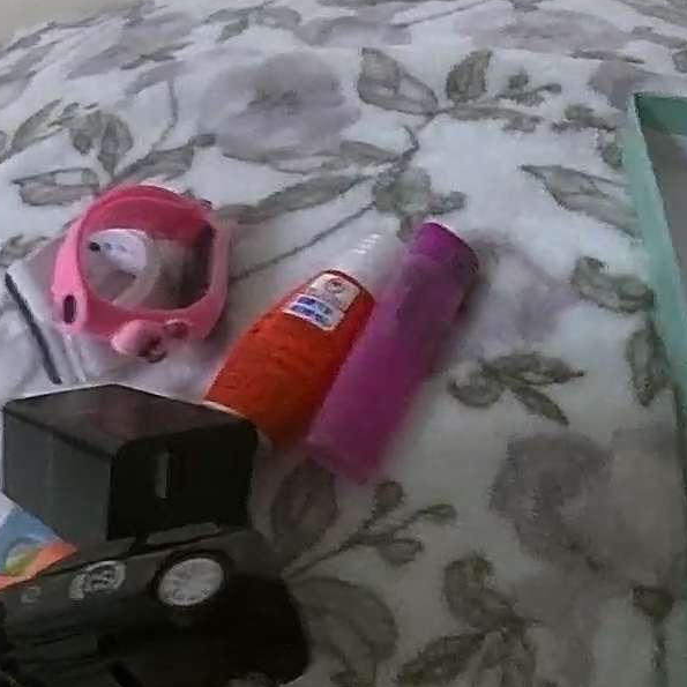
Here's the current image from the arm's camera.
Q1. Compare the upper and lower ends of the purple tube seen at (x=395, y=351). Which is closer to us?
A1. The lower end.

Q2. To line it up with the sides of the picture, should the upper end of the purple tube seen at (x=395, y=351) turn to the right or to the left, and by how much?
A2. Turn it to the left by 28°.

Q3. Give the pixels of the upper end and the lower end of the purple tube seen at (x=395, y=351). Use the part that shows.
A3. (x=459, y=233) and (x=332, y=471)

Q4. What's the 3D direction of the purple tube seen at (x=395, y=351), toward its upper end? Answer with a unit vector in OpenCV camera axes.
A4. (0.41, -0.75, 0.51)

